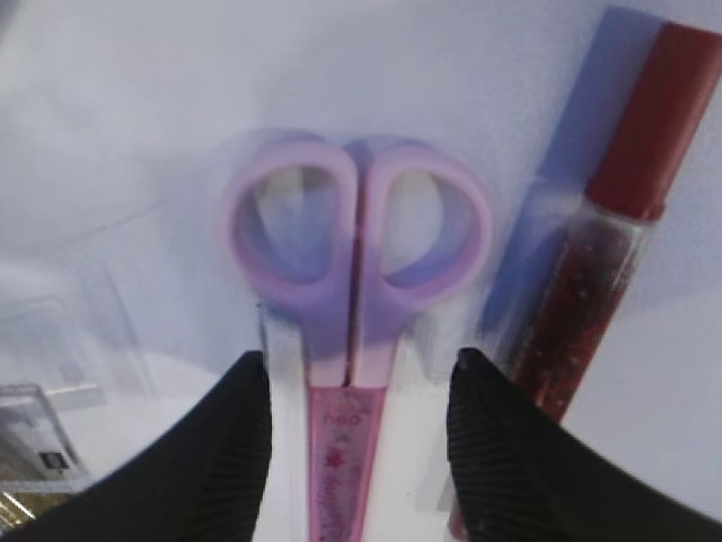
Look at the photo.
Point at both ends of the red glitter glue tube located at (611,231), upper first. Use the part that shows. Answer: (701,30) and (532,407)
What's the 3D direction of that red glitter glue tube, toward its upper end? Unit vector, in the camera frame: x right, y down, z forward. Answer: [0.21, -0.87, -0.45]
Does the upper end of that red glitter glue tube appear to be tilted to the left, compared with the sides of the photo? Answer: no
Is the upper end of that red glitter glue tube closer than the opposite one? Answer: yes
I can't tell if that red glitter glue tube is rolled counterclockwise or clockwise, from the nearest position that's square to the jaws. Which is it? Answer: CW
